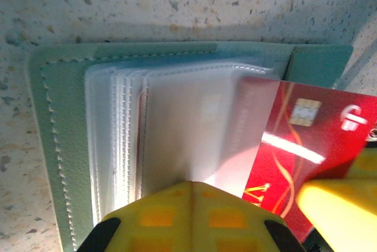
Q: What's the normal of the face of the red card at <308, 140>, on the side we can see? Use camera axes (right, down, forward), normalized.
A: x=-0.28, y=0.47, z=-0.84
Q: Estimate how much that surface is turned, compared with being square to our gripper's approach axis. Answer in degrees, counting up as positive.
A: 2
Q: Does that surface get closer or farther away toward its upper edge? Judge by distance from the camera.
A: Closer.
